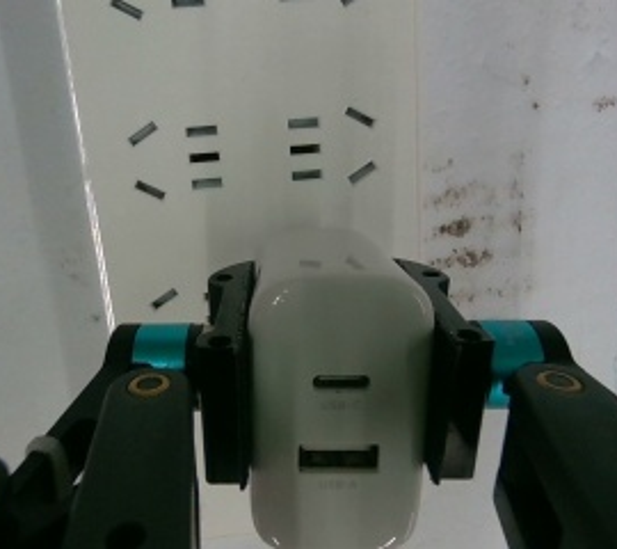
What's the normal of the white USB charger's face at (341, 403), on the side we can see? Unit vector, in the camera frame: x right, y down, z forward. (0.11, 0.20, -0.97)
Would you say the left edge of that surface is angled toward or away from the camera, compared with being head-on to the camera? Toward.
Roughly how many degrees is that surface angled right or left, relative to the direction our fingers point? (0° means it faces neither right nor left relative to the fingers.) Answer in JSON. {"direction": "right", "degrees": 2}
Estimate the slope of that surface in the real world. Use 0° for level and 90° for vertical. 3°.
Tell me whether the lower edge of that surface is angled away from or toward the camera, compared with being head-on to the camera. Away.
